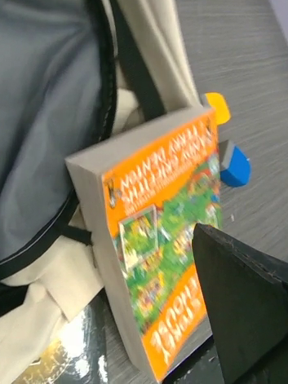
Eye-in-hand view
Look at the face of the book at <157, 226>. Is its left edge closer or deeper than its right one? Closer
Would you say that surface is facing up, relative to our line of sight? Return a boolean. False
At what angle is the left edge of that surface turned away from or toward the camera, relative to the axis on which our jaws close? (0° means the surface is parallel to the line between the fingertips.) 41° toward
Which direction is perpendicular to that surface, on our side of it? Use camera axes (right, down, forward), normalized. [0.75, 0.17, -0.64]
